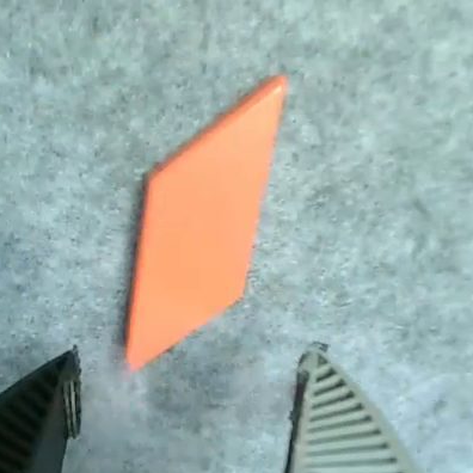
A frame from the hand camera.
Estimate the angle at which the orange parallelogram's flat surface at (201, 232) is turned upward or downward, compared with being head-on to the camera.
Down by 18 degrees.
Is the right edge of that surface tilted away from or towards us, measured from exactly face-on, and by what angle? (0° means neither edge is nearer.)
Away by 14 degrees.
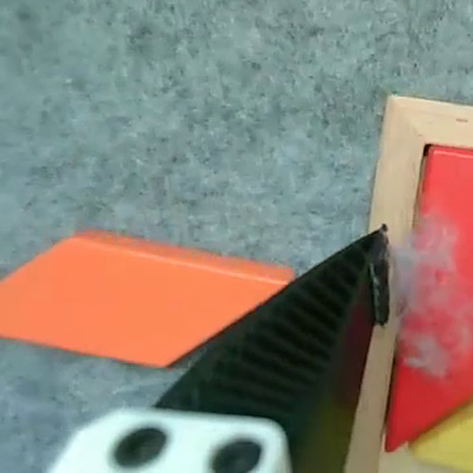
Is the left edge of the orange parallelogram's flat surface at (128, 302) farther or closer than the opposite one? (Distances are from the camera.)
Farther.
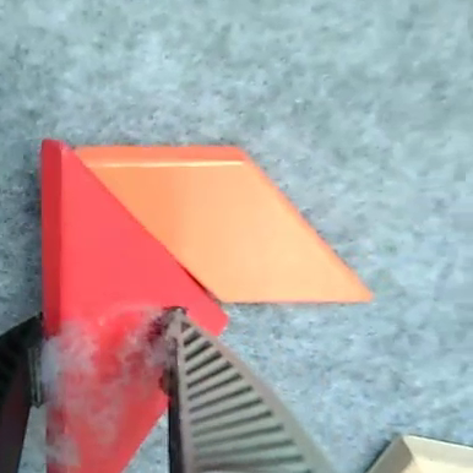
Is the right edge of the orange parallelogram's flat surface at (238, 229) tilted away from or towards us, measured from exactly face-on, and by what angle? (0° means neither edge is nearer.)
Away by 11 degrees.
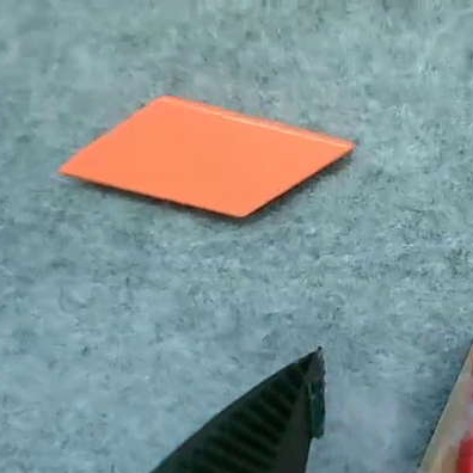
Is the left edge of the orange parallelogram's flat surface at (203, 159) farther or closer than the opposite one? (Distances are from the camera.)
Farther.
